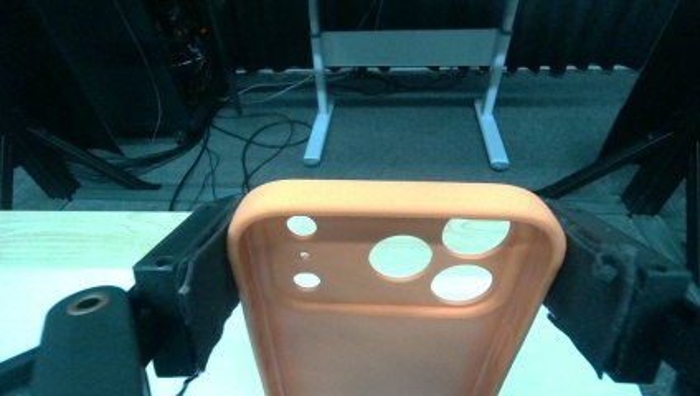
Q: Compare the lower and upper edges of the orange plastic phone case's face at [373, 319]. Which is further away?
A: lower
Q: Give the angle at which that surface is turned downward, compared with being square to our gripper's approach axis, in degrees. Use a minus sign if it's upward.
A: 9
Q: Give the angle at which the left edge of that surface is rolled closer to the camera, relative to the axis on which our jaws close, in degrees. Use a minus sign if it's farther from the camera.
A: -2
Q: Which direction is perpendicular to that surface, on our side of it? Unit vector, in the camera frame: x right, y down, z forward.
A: [-0.03, 0.45, -0.89]
